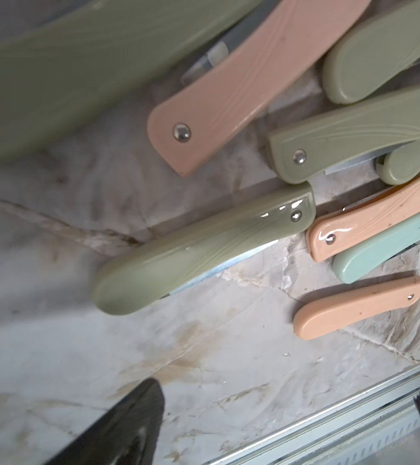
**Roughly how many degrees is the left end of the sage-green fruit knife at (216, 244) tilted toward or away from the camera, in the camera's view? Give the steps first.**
Ends: left (93, 302); right (314, 197)
Axis, right to left (right, down, forward): [-0.91, 0.41, 0.07]
Result: 4° away

